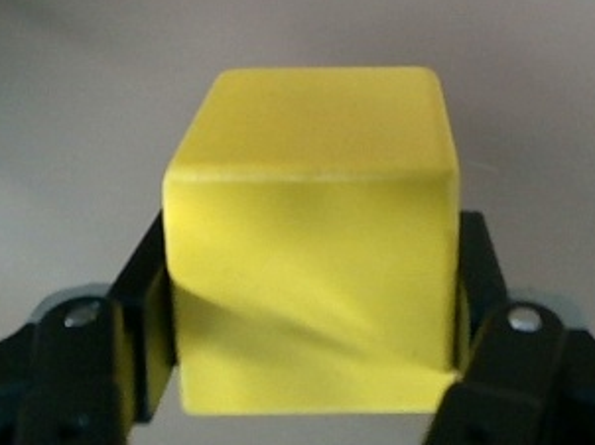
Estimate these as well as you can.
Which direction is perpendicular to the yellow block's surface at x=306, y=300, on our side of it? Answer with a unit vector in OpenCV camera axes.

x=-0.09, y=0.48, z=-0.88

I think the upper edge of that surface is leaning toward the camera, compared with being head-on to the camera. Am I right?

yes

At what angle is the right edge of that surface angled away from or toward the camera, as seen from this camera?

toward the camera by 5°

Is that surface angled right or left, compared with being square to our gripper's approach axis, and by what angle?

0°

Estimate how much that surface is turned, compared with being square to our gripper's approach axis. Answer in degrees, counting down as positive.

4

